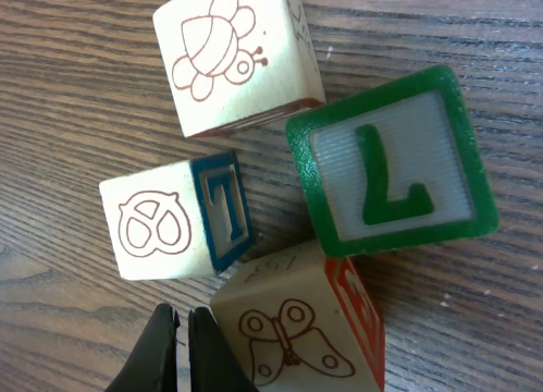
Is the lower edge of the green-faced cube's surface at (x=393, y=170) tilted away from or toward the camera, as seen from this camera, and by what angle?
Away by 6°
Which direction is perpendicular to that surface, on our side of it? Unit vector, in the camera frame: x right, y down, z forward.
[-0.27, 0.17, -0.95]
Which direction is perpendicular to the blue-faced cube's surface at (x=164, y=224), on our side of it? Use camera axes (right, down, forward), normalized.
[-0.27, 0.16, -0.95]
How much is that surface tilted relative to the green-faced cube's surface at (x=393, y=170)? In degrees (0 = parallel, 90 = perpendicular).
0°
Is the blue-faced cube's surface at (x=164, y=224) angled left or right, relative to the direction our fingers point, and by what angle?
Left by 29°
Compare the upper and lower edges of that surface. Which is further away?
Lower
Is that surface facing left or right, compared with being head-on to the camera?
Left
